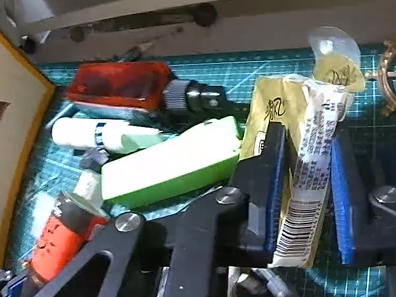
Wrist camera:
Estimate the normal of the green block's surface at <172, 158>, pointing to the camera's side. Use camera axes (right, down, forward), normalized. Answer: x=-0.49, y=-0.34, z=-0.80
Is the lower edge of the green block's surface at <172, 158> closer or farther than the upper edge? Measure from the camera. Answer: closer
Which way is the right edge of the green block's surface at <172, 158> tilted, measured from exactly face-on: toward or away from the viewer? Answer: toward
